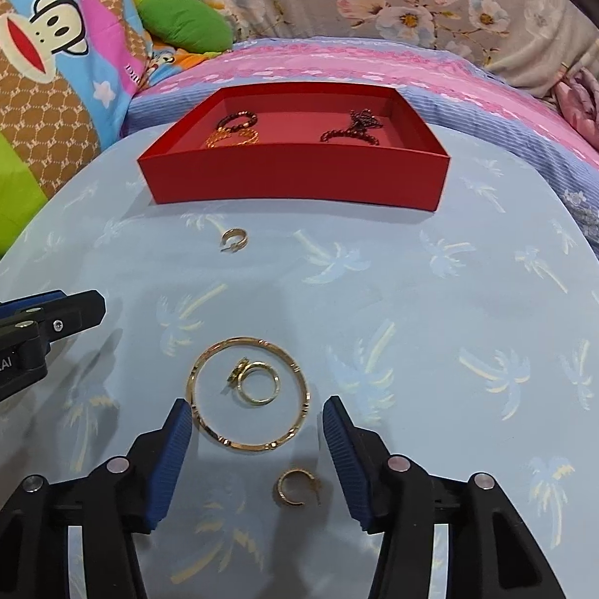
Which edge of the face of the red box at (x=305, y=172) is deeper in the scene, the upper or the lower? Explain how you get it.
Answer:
Normal (right, down, forward): [-0.12, 0.80, -0.58]
Result: the lower edge
